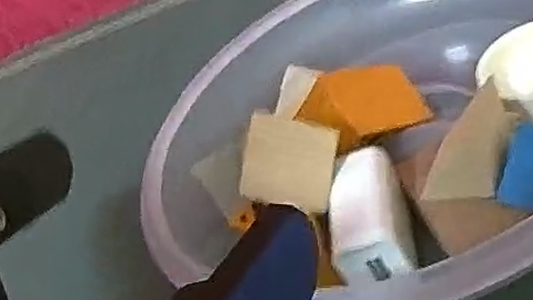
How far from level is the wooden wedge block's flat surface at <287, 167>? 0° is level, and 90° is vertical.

56 degrees

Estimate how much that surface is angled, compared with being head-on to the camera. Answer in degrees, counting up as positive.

6

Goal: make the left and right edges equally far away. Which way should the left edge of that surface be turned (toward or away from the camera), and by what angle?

turn it 5 degrees away from the camera

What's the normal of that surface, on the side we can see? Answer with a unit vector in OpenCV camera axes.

[0.06, -0.12, -0.99]

